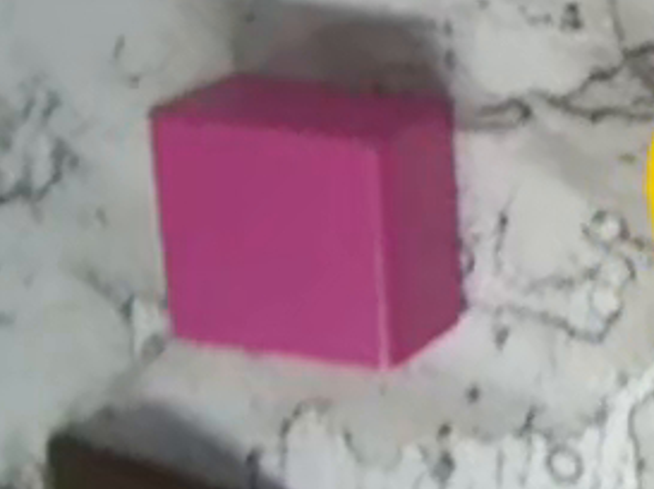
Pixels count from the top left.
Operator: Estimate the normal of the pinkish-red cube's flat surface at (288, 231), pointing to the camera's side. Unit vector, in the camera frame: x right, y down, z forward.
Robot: [-0.57, 0.34, -0.74]
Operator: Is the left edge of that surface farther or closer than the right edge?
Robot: farther
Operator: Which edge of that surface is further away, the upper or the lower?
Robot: lower
